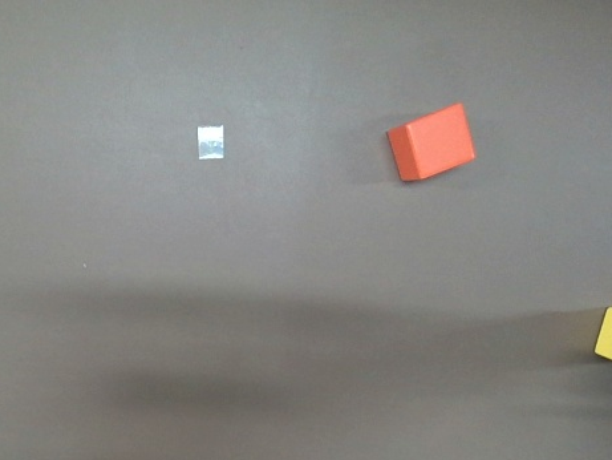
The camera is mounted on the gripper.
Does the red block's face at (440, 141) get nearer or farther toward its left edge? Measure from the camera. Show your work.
Normal (right, down, forward): x=0.21, y=0.09, z=-0.97
Result: Nearer
